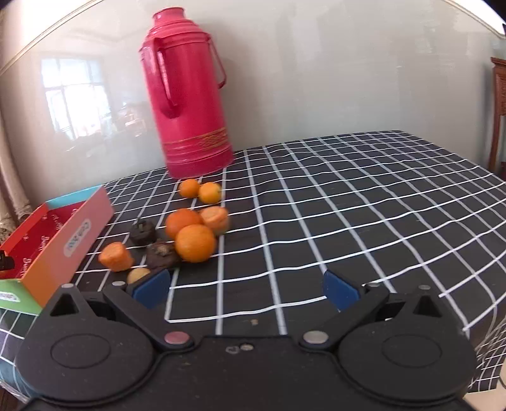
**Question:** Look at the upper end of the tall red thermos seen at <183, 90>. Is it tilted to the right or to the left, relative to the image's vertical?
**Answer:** to the left

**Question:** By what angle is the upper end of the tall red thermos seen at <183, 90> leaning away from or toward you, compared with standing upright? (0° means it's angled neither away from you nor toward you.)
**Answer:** toward me by 1°

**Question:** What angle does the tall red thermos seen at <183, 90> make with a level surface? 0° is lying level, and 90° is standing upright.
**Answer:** 88°

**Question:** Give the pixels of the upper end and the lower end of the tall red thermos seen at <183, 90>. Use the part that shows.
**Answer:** <170, 7> and <200, 176>

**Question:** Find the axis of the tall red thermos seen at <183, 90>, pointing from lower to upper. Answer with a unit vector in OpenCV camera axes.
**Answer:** [-0.11, -0.86, -0.50]

